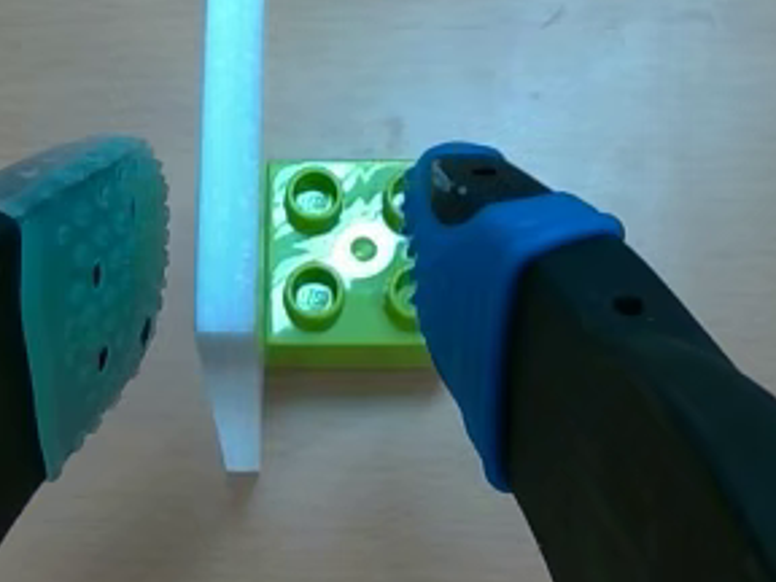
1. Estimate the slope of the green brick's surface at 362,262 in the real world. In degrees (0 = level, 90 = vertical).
5°.
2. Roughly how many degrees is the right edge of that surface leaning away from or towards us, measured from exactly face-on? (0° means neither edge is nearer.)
Away from us by 1°.
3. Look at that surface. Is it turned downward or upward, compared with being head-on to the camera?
Upward.
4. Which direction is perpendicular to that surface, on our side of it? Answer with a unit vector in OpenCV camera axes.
[0.05, -0.17, -0.99]
